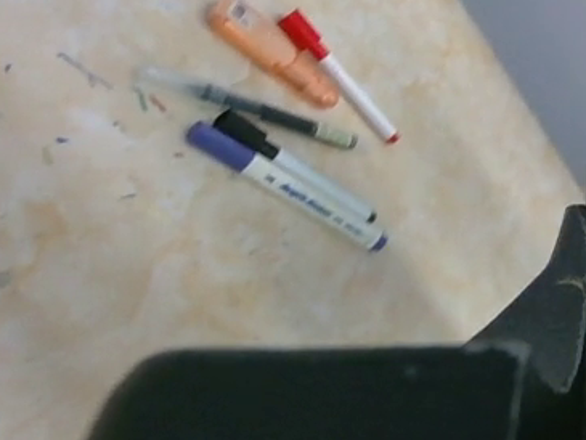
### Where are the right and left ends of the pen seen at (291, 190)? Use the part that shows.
(384, 246) and (189, 129)

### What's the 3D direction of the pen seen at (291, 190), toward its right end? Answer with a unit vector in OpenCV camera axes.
[0.78, 0.49, 0.39]

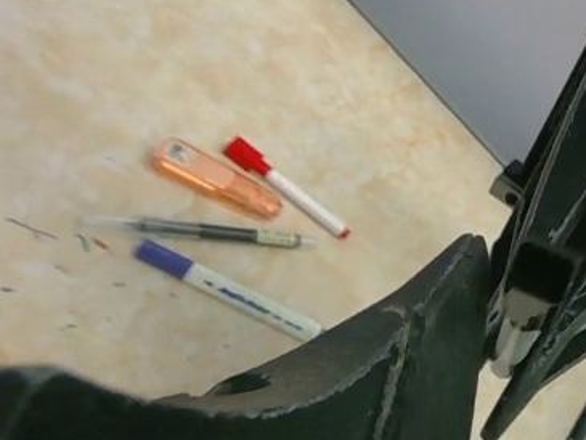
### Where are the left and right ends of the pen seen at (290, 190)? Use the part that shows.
(229, 142) and (347, 236)

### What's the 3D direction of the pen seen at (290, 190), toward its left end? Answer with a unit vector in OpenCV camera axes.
[-0.76, -0.65, 0.02]

